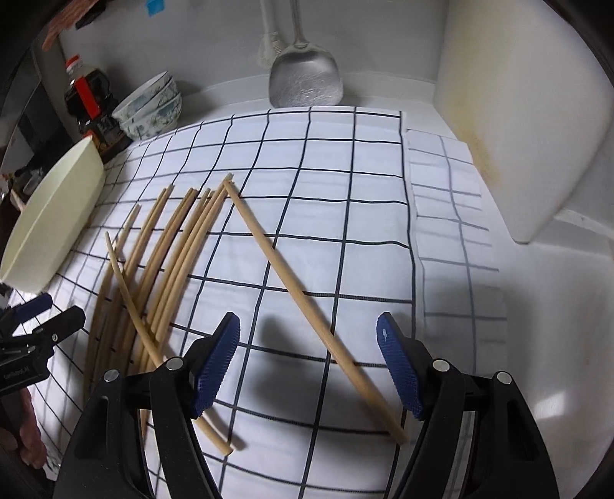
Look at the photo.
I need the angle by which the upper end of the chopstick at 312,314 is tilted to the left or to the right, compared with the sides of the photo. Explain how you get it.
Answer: Ends: upper 225,180; lower 406,442
Result: 35 degrees to the left
